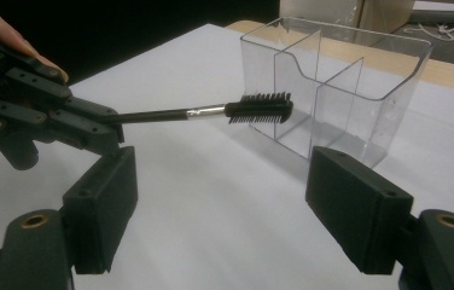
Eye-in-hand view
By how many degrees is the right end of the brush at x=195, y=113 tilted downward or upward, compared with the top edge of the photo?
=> 4 degrees upward
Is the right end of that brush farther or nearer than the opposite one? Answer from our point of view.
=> nearer
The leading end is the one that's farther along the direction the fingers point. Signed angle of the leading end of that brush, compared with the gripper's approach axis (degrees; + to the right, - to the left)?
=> -61
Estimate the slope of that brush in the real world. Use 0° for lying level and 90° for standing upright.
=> 10 degrees
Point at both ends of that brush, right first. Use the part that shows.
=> x=292, y=107 and x=98, y=120
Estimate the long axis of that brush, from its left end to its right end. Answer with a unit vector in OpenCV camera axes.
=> (0.92, 0.00, -0.40)
